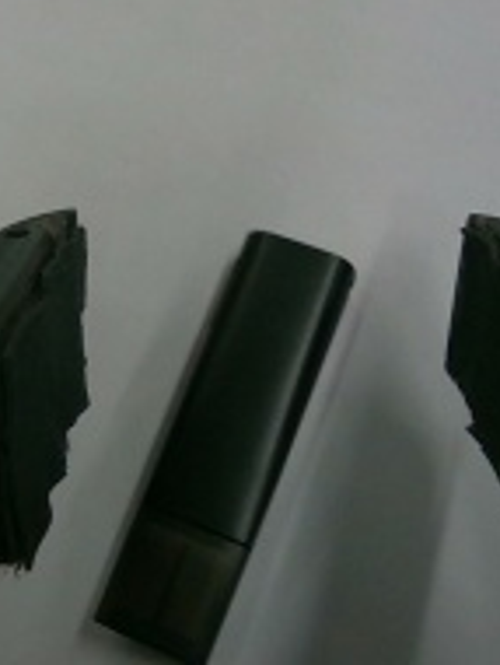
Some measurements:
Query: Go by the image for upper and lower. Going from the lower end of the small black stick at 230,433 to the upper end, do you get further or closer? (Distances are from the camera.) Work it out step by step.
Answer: Ends: upper 304,242; lower 146,646
Axis, lower to upper (right, down, forward): x=0.36, y=-0.88, z=0.31
Result: further
